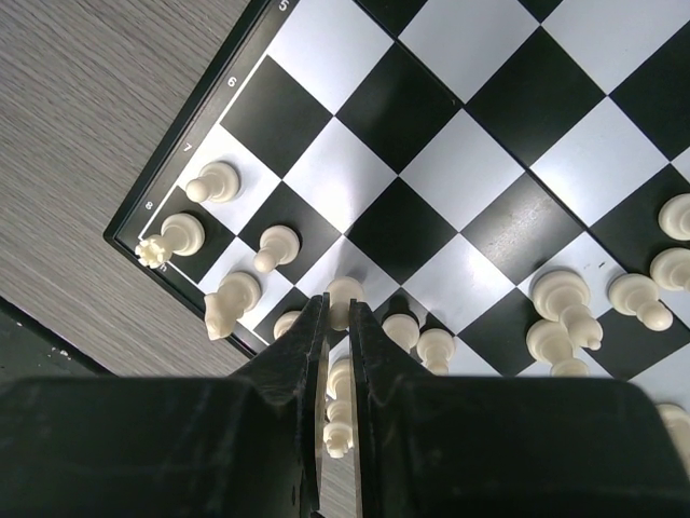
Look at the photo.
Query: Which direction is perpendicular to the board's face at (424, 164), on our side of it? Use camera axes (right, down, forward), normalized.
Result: [-0.17, 0.36, -0.92]
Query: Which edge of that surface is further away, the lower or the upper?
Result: Lower
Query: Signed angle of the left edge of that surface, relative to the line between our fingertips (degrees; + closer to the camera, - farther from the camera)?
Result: -9
